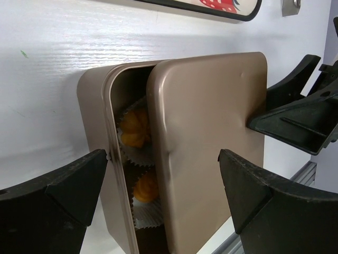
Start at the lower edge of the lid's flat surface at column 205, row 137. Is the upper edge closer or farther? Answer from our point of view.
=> Closer
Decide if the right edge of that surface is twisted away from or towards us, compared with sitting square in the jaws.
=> Away
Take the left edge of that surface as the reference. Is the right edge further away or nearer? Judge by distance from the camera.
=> Further away
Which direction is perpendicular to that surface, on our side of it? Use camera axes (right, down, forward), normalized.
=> (0.67, 0.13, -0.73)
